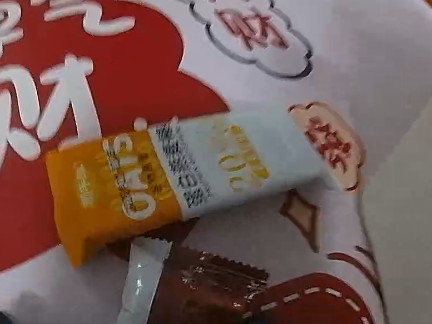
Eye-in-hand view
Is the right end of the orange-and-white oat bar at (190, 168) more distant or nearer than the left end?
more distant
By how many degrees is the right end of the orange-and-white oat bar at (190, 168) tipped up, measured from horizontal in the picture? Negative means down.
14
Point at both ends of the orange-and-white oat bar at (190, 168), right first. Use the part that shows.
(331, 136) and (49, 206)
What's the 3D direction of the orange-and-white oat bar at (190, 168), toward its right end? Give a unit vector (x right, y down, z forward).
x=0.88, y=-0.22, z=0.41
